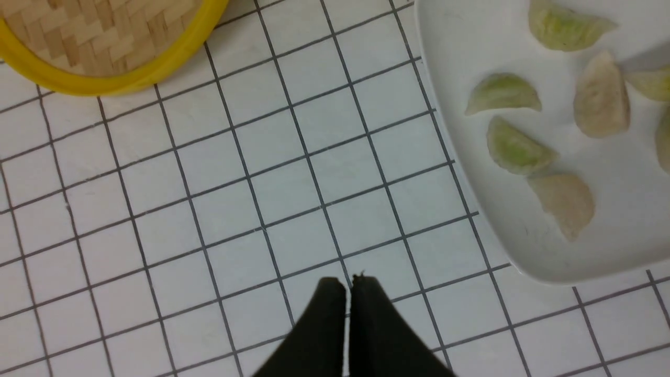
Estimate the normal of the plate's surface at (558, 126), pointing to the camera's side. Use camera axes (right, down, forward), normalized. x=-0.11, y=-0.10, z=-0.99
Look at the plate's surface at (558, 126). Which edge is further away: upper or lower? the upper edge
